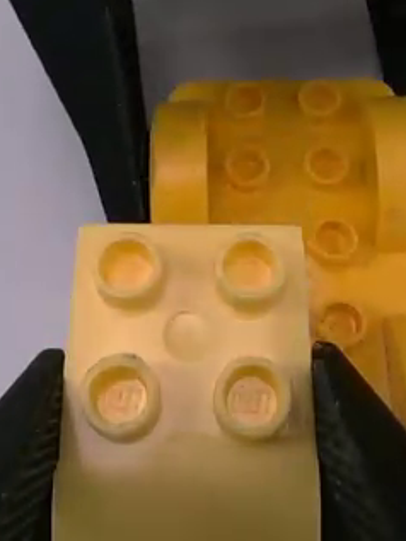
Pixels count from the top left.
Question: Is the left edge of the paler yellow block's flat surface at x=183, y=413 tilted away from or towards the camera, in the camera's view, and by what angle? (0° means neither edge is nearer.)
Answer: 4° away from the camera

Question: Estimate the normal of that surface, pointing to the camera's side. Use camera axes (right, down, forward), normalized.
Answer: x=-0.03, y=-0.24, z=-0.97

